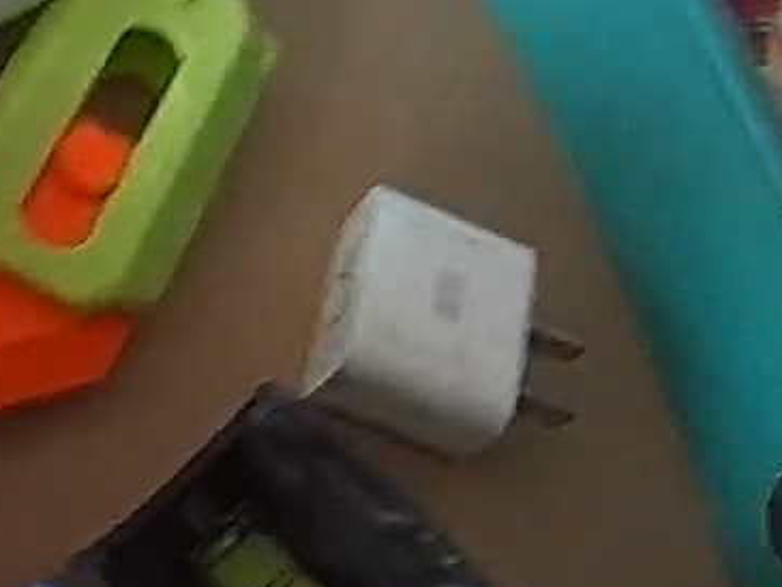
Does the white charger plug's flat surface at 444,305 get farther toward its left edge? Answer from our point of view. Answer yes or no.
No.
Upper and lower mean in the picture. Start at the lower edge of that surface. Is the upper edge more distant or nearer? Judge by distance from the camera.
More distant.
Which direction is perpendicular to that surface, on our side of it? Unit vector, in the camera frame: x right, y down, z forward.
x=0.41, y=-0.41, z=-0.81
